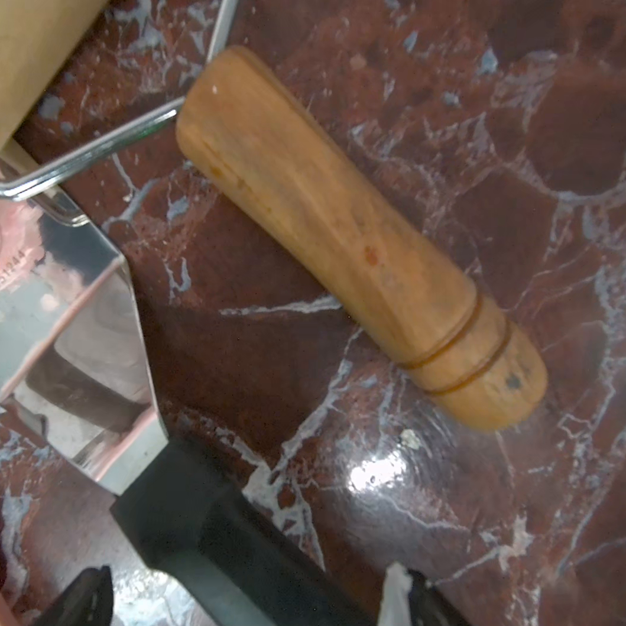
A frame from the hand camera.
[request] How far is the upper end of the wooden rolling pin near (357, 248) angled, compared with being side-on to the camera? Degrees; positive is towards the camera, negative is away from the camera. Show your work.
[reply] Ends: upper (197, 79); lower (521, 420)
Axis, lower to upper (right, down, forward): x=-0.72, y=-0.69, z=-0.12
Result: 7
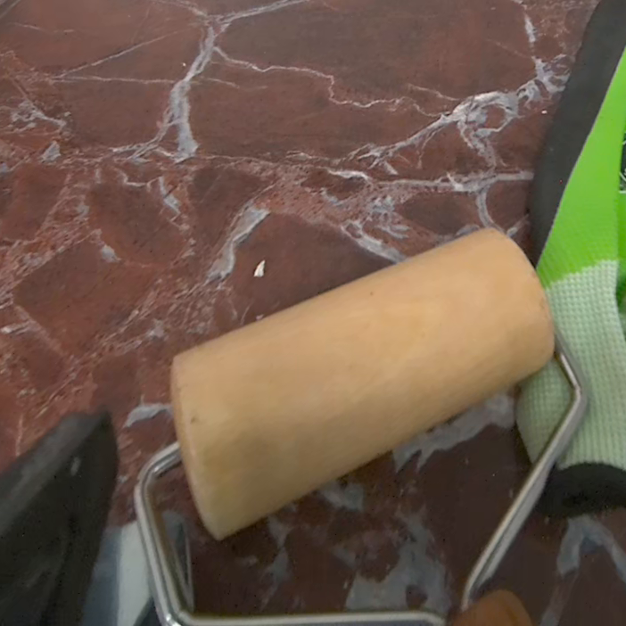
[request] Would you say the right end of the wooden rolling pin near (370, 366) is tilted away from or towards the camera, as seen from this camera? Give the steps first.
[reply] Ends: right (537, 279); left (182, 464)
Axis, left to right (right, down, forward): x=0.92, y=-0.37, z=0.12
Result: Away from the camera.
